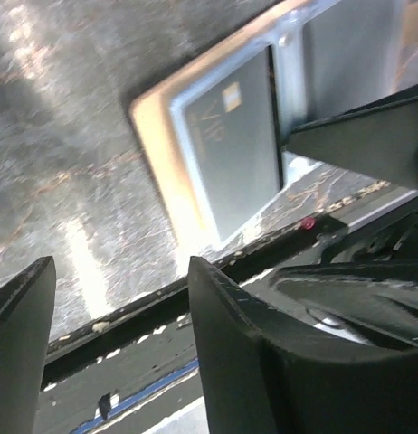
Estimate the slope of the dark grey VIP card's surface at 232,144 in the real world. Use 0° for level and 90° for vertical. 2 degrees
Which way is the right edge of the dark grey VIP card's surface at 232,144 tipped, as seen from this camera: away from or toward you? away
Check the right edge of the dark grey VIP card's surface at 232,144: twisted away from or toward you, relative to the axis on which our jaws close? away
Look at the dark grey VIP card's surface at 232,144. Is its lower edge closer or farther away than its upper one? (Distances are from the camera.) farther away
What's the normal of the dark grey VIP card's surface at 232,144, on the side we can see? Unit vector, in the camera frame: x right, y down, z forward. [0.62, 0.51, -0.60]
